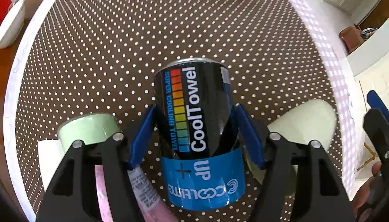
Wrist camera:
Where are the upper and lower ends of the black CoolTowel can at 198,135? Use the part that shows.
189,58 and 208,210
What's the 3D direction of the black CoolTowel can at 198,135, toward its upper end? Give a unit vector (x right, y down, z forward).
(-0.11, -0.99, 0.10)
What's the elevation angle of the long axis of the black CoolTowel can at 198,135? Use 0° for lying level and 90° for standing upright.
3 degrees.
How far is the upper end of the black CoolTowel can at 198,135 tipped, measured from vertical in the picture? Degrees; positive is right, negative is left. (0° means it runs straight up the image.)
-7
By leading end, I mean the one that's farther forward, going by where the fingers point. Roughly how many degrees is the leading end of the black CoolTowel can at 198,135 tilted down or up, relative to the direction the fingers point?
53 degrees up.
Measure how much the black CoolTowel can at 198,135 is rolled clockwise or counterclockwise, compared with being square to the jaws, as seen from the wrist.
8 degrees counterclockwise.
